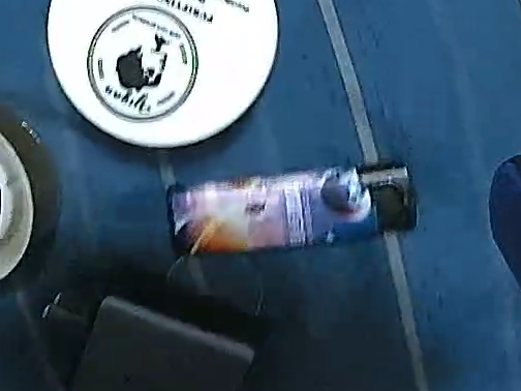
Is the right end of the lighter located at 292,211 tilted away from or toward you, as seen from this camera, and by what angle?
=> 1° toward
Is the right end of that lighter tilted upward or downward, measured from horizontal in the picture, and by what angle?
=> 8° up
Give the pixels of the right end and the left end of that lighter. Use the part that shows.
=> 415,192 and 169,225
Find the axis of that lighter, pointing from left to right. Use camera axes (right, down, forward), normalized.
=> x=0.99, y=-0.12, z=-0.06
